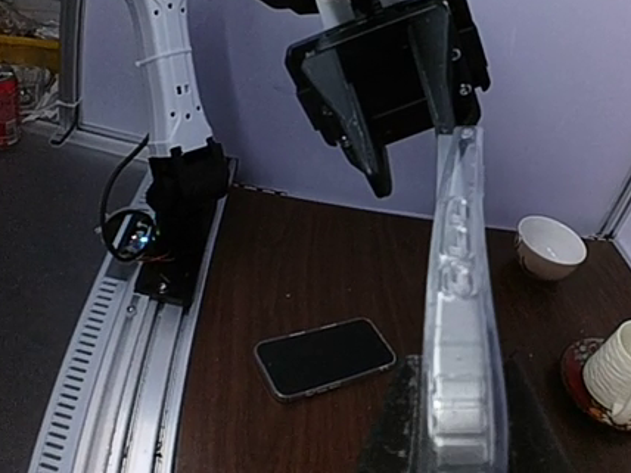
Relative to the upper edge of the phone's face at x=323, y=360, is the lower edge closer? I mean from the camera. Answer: Yes.
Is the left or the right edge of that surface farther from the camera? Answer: The right edge.
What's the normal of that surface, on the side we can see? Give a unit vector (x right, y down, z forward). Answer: [0.20, -0.74, -0.64]
